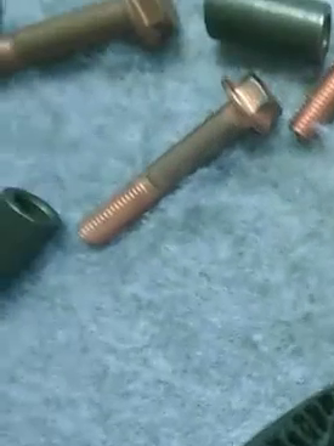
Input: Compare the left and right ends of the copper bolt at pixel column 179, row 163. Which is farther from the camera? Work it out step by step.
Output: Ends: right column 267, row 88; left column 85, row 242
Axis, left to right (right, down, forward): (0.69, -0.62, -0.37)
Result: The left end.
